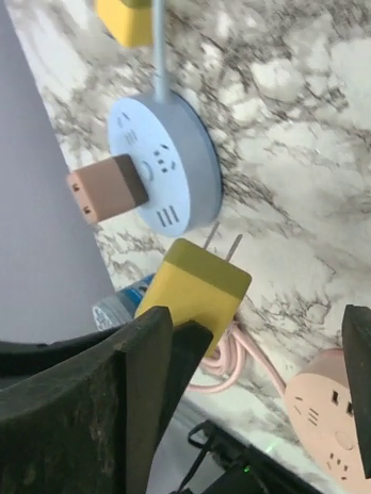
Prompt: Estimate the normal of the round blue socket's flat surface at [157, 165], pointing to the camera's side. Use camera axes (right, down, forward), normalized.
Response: [-0.80, 0.40, -0.45]

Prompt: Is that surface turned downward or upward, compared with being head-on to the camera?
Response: Down

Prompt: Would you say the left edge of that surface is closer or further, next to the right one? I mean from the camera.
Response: Further

